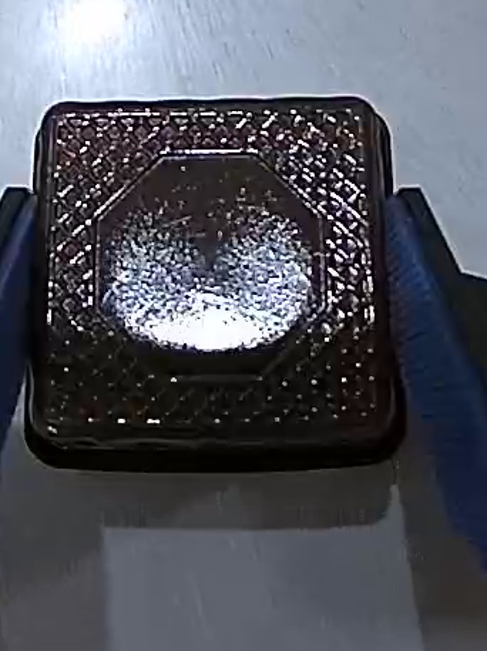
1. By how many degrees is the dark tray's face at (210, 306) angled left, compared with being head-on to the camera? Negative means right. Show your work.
Normal (right, down, forward): (0.03, -0.05, -1.00)
Result: 0
